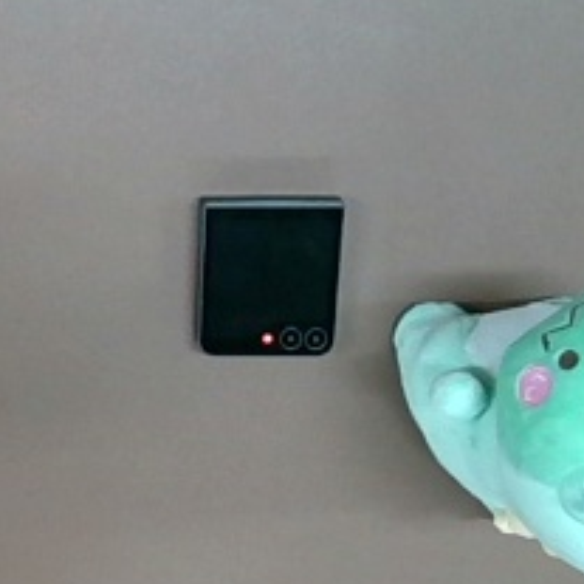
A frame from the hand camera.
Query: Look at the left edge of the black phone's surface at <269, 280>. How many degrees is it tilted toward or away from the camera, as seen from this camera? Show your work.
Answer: Normal (right, down, forward): [0.18, 0.25, -0.95]
Result: toward the camera by 10 degrees
